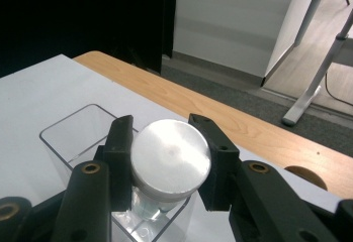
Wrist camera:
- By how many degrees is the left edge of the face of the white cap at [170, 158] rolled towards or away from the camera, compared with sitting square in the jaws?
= 1 deg away from the camera
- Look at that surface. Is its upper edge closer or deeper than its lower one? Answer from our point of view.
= deeper
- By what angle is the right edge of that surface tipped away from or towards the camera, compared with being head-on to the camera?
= 7 deg away from the camera
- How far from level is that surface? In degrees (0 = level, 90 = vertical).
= 18 deg
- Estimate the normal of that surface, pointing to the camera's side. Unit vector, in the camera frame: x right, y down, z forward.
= [0.13, -0.51, -0.85]
